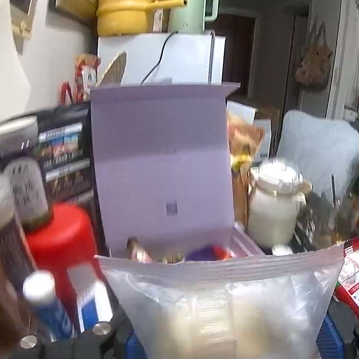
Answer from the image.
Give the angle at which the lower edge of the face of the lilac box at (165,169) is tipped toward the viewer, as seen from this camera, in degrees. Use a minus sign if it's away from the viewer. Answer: 0
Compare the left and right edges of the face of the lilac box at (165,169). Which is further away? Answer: right
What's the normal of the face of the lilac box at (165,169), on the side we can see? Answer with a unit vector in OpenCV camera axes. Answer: (0.29, 0.04, -0.96)
